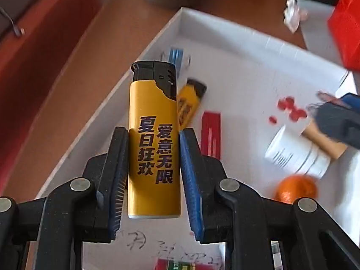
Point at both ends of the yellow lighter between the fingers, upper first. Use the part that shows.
(151, 60) and (157, 218)
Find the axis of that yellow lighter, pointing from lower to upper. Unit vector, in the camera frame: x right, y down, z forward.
[-0.07, -0.97, 0.24]
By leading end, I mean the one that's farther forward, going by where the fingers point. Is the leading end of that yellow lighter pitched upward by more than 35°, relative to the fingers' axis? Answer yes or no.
yes
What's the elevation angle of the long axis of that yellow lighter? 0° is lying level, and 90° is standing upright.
16°
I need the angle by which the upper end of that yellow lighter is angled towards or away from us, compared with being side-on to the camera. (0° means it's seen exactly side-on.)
15° away
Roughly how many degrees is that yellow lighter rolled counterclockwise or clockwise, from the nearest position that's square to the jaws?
3° CCW
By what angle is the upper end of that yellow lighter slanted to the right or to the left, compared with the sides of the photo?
2° left
